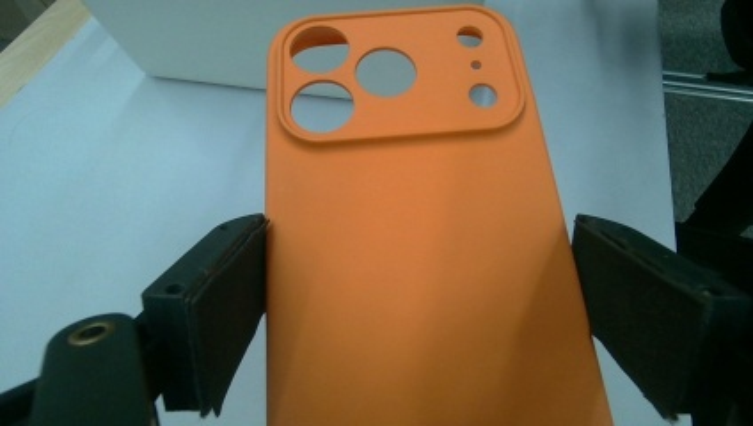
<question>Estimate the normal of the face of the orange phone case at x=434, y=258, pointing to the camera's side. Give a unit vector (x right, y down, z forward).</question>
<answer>x=0.01, y=-0.32, z=-0.95</answer>
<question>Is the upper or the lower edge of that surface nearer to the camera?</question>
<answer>The lower edge</answer>
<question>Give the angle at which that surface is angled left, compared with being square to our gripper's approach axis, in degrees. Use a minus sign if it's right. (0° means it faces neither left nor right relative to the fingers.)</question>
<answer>-1</answer>
